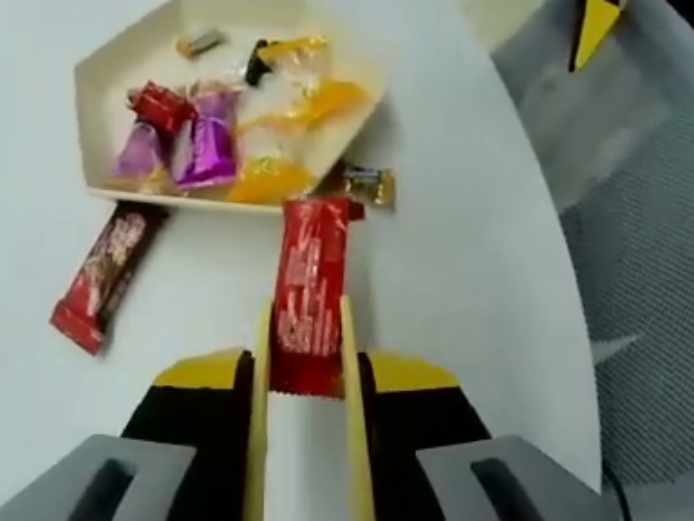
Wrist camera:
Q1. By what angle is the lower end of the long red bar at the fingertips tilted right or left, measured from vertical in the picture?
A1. Left by 5 degrees.

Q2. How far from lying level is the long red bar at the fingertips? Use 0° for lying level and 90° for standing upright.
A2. 1 degree.

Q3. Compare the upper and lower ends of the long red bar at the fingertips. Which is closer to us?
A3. Lower.

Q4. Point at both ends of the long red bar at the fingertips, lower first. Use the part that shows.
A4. column 300, row 395 and column 317, row 196

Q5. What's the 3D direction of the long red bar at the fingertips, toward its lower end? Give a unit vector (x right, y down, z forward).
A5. (-0.03, 0.93, -0.37)

